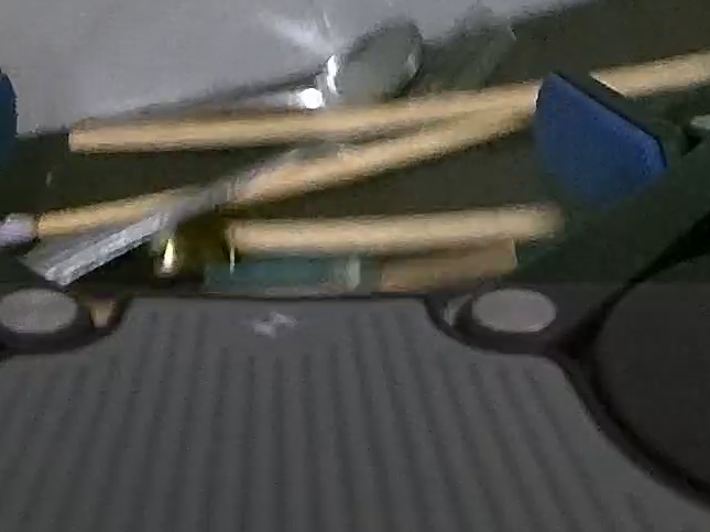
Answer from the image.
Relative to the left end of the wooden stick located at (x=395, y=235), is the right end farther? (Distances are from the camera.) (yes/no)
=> no
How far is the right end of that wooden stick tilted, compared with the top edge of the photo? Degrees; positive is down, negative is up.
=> -4
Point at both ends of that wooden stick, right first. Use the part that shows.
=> (x=563, y=219) and (x=227, y=240)
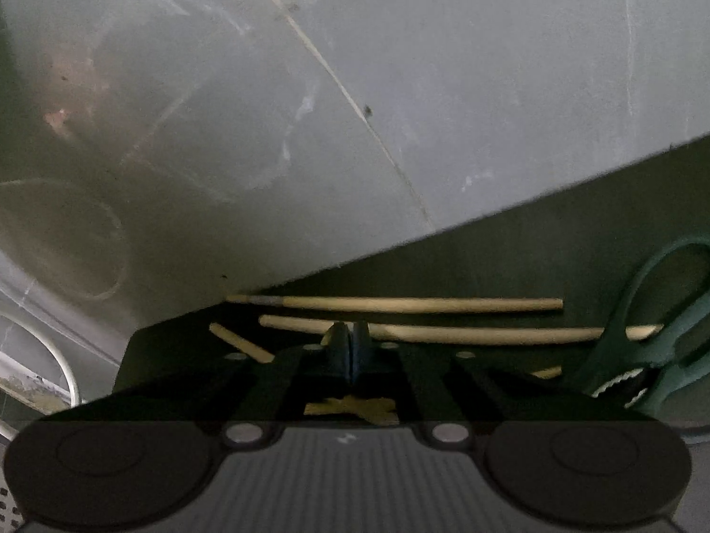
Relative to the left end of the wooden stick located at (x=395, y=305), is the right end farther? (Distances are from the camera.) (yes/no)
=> no
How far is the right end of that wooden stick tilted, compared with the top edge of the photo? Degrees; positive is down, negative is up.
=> 1
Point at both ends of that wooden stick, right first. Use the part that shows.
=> (x=562, y=303) and (x=226, y=297)
